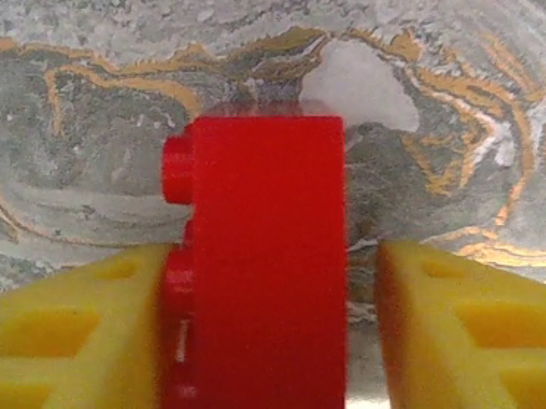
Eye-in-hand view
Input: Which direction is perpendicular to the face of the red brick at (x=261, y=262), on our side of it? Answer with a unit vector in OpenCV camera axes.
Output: [-0.01, 0.17, -0.98]
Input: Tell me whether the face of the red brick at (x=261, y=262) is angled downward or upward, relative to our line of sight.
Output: down
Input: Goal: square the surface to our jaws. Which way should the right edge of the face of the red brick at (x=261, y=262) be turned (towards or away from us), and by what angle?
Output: 0 deg
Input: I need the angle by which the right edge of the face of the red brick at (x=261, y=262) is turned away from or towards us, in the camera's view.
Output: towards by 2 deg
